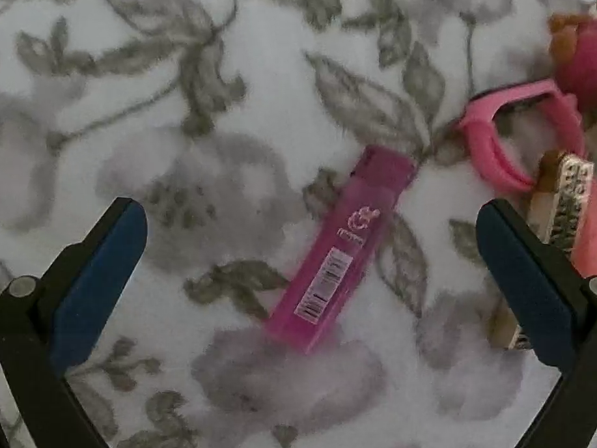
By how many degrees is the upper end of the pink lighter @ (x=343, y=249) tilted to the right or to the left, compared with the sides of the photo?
right by 29°

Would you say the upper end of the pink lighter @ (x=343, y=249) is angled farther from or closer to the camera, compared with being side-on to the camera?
farther

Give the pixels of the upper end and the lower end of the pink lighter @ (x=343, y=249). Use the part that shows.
(x=395, y=151) and (x=286, y=343)

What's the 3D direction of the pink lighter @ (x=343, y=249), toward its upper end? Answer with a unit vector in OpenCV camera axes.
(0.50, -0.85, 0.14)

